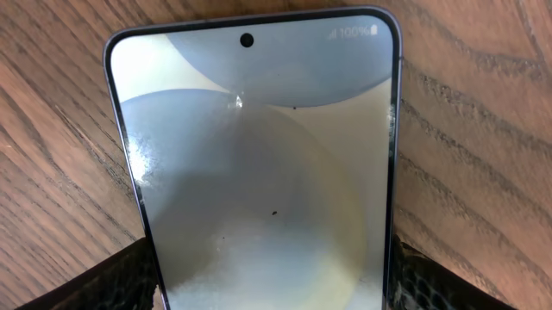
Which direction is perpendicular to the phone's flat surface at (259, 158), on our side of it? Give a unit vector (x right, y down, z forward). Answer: [-0.04, 0.29, -0.96]
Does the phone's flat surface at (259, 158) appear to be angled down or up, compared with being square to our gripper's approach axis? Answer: Up.
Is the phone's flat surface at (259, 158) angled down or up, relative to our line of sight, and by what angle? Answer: 18 degrees down.
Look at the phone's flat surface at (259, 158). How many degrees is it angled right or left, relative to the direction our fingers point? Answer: 2 degrees left.
